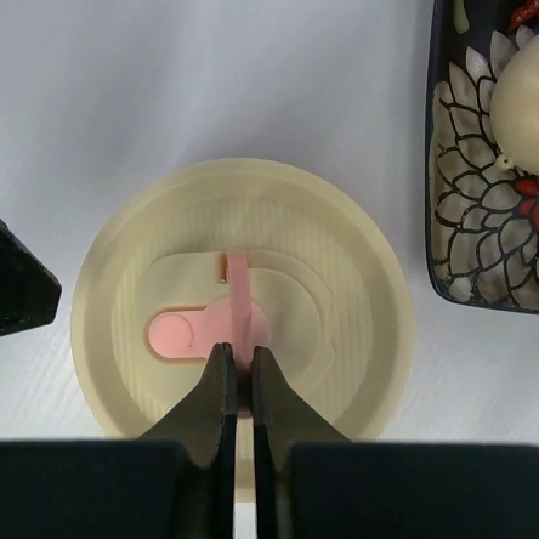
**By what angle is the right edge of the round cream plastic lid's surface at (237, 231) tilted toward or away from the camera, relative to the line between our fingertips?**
toward the camera by 6 degrees

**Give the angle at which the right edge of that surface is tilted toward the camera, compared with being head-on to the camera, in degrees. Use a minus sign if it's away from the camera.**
8

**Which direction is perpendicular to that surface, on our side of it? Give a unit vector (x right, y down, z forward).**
(-0.07, -0.04, -1.00)

